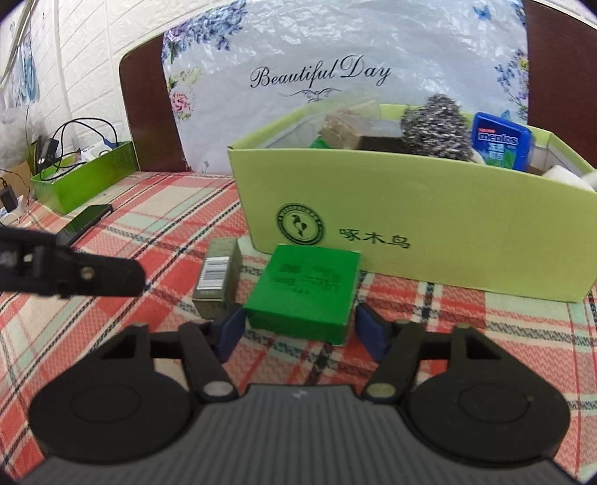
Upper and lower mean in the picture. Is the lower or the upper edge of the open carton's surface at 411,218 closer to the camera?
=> Upper.
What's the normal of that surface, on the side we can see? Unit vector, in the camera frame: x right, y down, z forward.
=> [-0.39, 0.62, -0.68]
